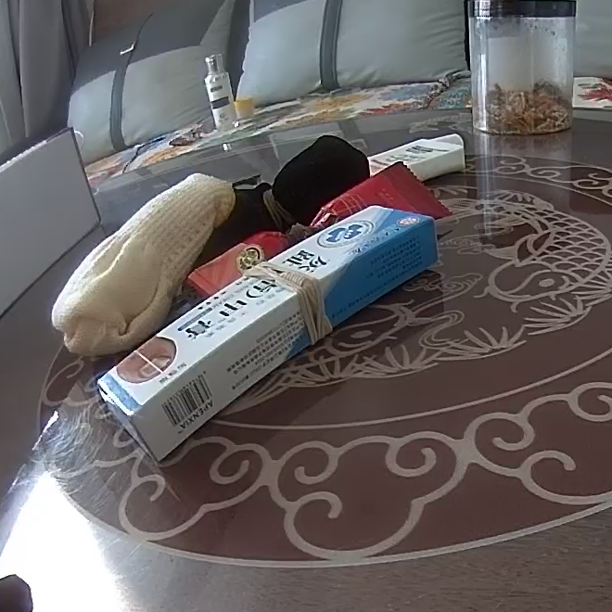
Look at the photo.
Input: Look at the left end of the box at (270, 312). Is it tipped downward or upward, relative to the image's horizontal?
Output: Down.
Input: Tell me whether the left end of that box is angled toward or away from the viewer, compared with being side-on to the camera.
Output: Toward.
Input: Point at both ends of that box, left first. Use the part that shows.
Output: (124, 430) and (429, 213)
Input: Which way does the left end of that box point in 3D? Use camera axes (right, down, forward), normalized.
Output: (-0.74, 0.50, -0.44)
